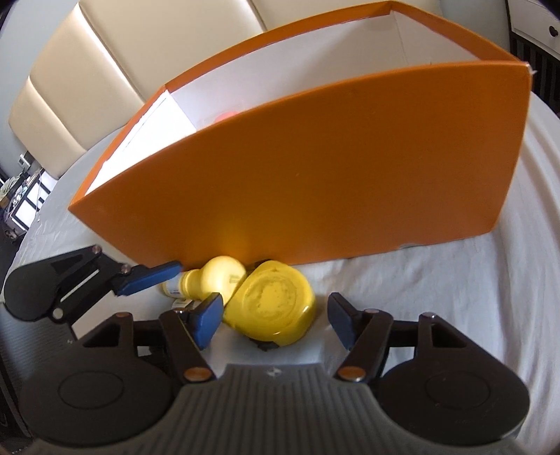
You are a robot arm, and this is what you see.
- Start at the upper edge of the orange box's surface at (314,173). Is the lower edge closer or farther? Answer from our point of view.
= Farther.
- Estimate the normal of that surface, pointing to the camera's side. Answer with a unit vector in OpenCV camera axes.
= [-0.08, 0.80, -0.59]
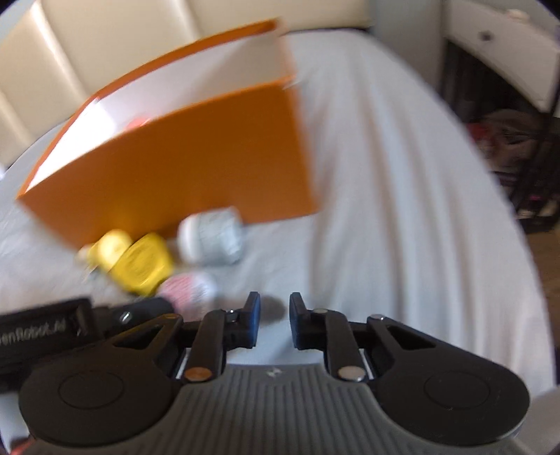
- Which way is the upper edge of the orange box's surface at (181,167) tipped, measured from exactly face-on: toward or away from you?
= Toward.
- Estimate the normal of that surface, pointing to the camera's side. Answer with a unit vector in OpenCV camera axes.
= [0.04, 0.82, -0.57]
